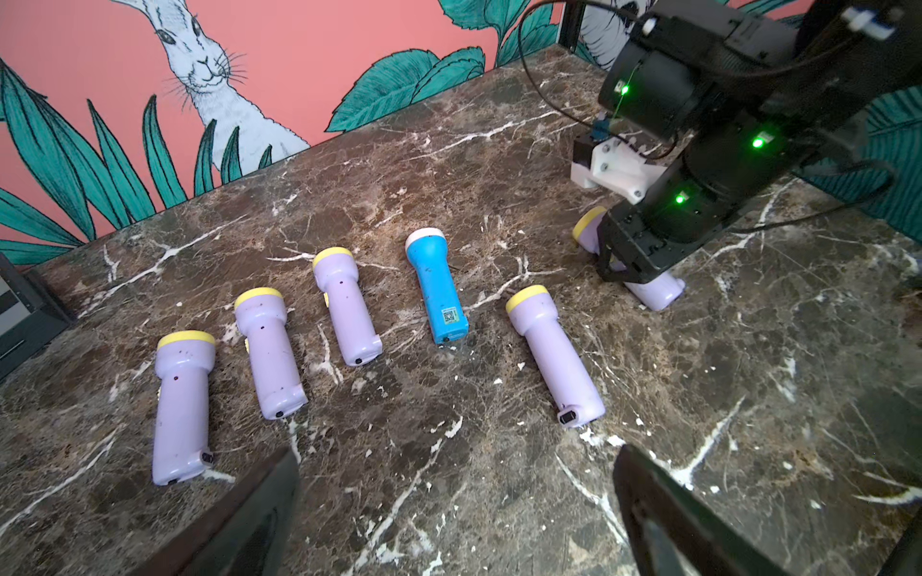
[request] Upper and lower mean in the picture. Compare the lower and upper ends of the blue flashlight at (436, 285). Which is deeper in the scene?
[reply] the upper end
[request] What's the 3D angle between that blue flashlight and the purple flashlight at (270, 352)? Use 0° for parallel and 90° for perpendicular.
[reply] 11 degrees
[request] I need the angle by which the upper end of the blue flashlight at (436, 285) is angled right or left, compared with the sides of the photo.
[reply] left by 17 degrees
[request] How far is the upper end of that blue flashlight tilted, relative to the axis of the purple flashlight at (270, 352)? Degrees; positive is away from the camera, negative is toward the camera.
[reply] -1
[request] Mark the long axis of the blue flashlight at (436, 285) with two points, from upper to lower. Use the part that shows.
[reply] (419, 229) and (453, 341)
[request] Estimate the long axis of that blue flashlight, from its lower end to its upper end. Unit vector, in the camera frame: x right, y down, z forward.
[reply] (-0.31, -0.86, 0.40)
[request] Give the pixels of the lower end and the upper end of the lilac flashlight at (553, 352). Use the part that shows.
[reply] (589, 422) and (521, 290)
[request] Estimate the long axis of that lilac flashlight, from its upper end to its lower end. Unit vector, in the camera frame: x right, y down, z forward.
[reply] (0.36, 0.81, -0.46)
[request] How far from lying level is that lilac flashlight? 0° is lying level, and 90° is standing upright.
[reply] 3 degrees
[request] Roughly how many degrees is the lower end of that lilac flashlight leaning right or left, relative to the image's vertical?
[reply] right by 27 degrees
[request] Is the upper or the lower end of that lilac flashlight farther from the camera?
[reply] the upper end
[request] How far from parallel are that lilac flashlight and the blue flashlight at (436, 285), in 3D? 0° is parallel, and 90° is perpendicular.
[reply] 5 degrees
